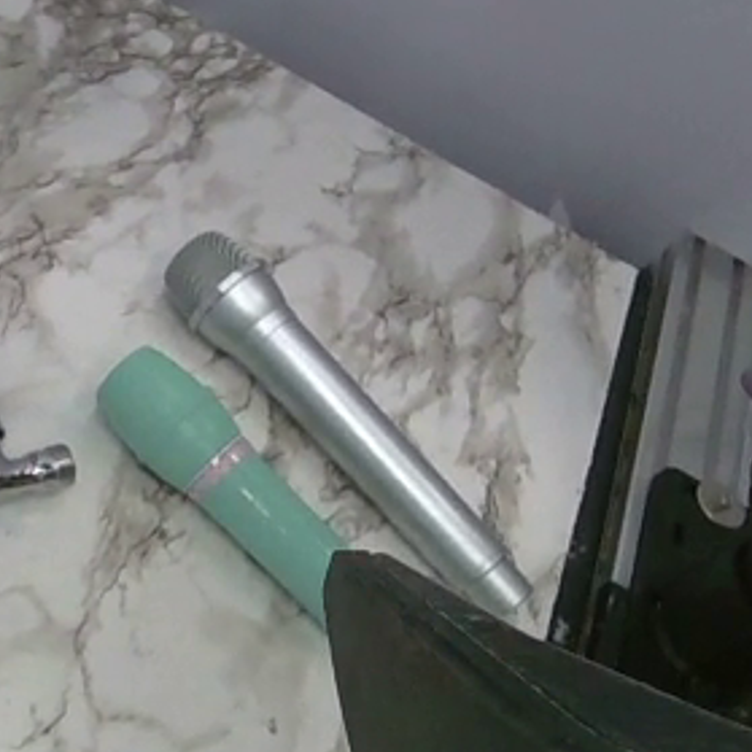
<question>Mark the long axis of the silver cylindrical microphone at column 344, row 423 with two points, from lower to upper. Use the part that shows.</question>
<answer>column 515, row 609 and column 183, row 247</answer>
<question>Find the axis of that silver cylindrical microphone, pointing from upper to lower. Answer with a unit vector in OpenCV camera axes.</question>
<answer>x=0.67, y=0.74, z=-0.02</answer>
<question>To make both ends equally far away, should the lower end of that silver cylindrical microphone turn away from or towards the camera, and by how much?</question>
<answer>0 degrees.</answer>
